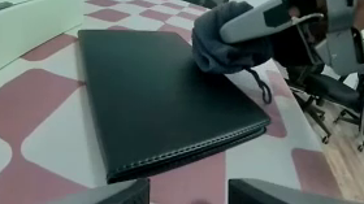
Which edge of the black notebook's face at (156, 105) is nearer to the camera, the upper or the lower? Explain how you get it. Normal (right, down, forward): [0.23, -0.76, -0.61]
Result: The lower edge
